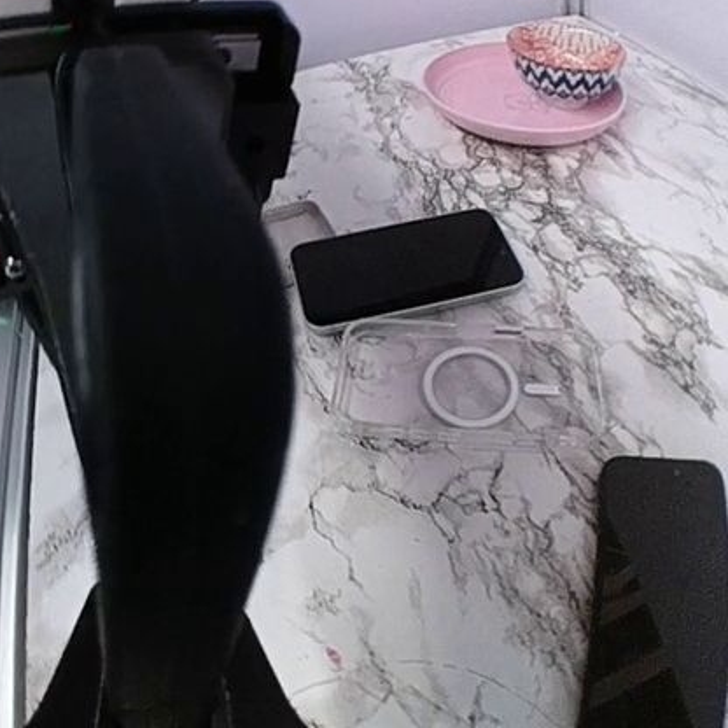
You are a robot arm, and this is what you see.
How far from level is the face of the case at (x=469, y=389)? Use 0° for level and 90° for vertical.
0 degrees

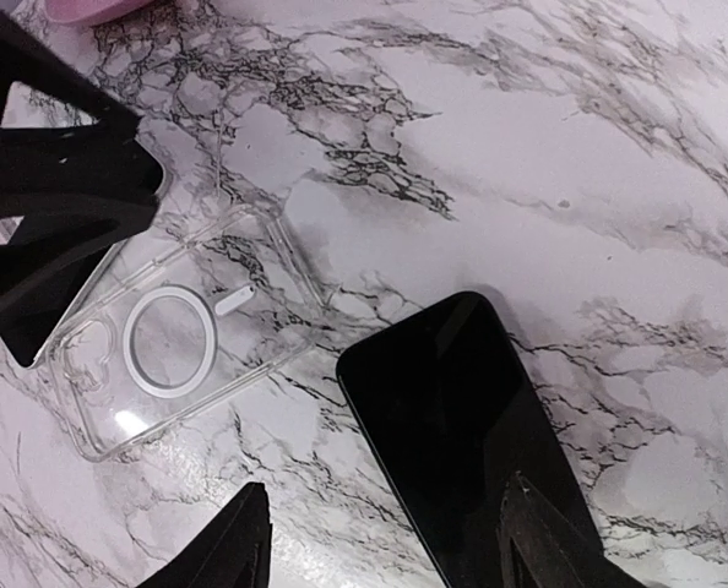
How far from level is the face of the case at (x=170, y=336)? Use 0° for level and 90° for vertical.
0 degrees

